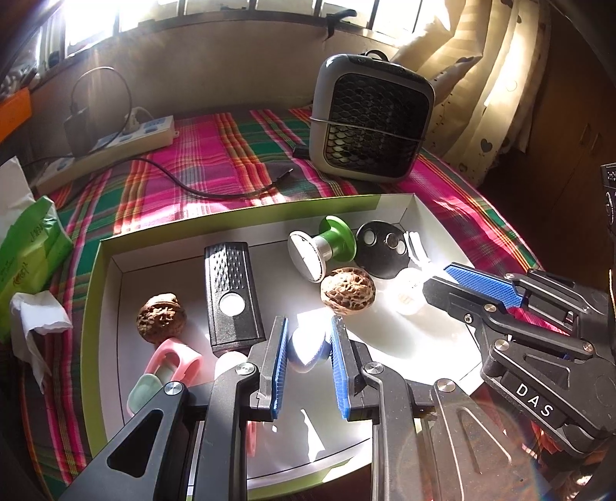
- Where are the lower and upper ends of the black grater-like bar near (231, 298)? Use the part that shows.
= (239, 354) and (226, 242)
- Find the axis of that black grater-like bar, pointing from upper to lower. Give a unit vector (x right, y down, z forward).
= [0.26, 0.77, -0.58]
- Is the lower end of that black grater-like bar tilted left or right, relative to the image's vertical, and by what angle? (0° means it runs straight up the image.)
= 6 deg right
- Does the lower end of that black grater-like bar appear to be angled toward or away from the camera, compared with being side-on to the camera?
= toward
